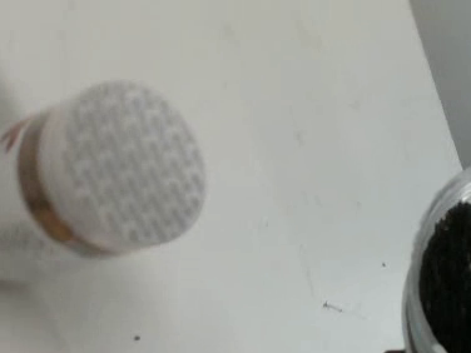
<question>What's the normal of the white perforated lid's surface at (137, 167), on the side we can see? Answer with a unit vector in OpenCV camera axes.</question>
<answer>(0.71, -0.18, -0.68)</answer>
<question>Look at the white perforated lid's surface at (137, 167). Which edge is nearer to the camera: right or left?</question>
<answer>Left</answer>
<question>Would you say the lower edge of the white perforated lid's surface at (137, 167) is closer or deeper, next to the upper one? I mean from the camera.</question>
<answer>Closer</answer>
